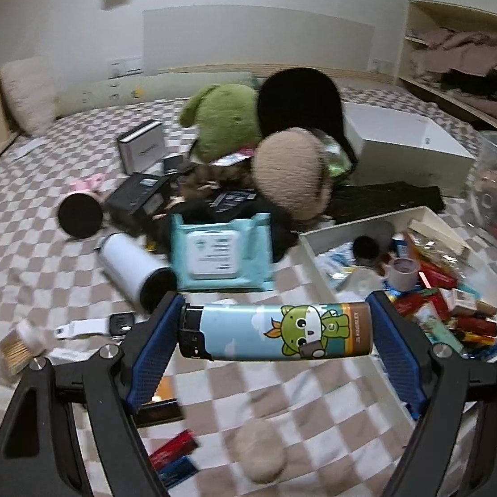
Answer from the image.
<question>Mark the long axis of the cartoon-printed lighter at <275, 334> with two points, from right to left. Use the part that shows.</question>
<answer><372, 328> and <179, 330></answer>
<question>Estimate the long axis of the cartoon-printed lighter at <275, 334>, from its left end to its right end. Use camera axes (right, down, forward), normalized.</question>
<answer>x=1.00, y=0.00, z=-0.08</answer>
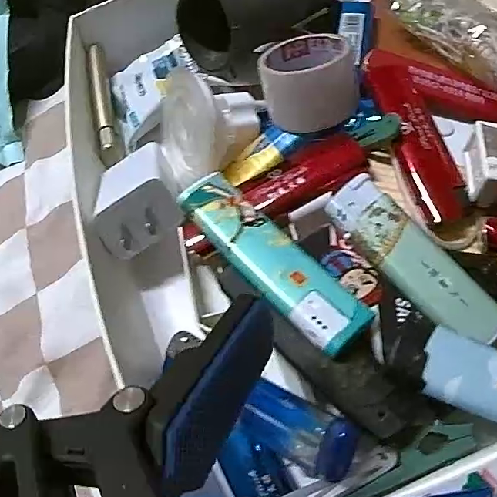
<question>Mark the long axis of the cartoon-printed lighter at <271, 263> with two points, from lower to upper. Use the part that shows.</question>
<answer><354, 341> and <194, 180></answer>
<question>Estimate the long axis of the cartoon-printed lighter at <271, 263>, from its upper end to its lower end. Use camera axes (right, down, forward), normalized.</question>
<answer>x=0.63, y=0.64, z=-0.44</answer>
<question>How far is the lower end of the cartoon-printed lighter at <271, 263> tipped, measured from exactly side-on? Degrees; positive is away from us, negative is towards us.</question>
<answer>-25</answer>
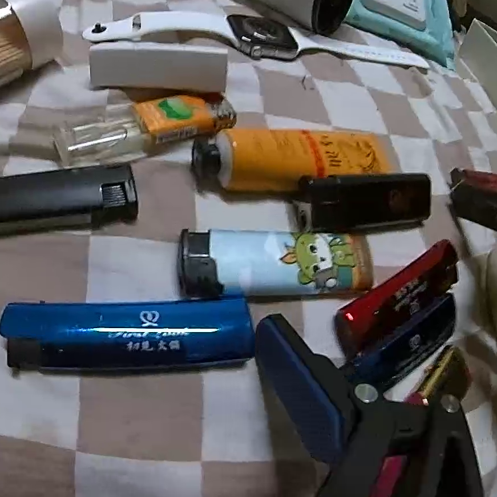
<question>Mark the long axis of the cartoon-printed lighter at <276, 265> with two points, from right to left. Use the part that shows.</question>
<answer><372, 266> and <178, 261></answer>
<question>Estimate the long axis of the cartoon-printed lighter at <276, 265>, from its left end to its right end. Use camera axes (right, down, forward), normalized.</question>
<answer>x=0.94, y=0.05, z=0.32</answer>
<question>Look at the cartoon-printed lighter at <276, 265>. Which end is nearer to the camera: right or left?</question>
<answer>Left.</answer>
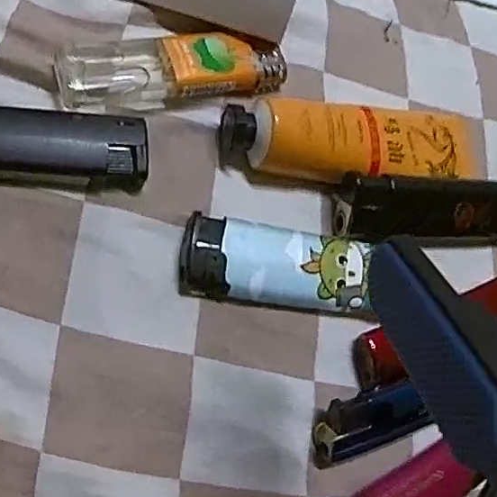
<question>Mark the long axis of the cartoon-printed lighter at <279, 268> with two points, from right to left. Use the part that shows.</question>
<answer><378, 281> and <179, 251></answer>
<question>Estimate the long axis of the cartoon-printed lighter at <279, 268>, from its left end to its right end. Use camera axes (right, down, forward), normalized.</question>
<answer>x=0.93, y=0.17, z=0.32</answer>
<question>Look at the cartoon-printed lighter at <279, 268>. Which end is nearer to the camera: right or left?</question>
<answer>Left.</answer>
